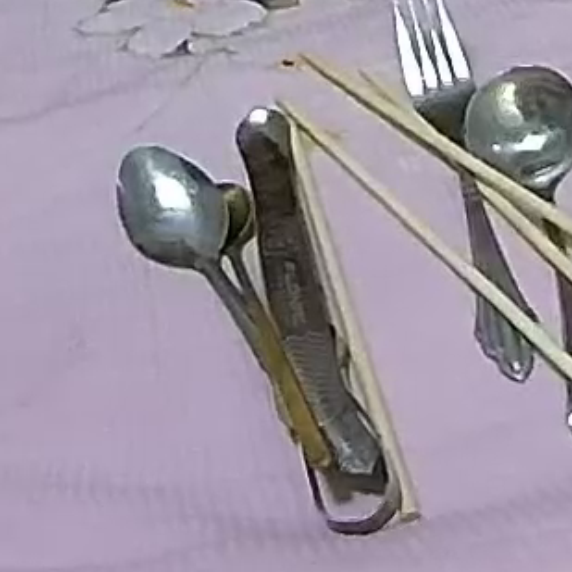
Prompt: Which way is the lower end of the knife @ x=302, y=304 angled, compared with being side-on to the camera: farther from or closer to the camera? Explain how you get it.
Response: Ends: lower x=356, y=494; upper x=250, y=111
Axis, upper to lower (right, down, forward): x=0.17, y=0.68, z=-0.71
Result: closer

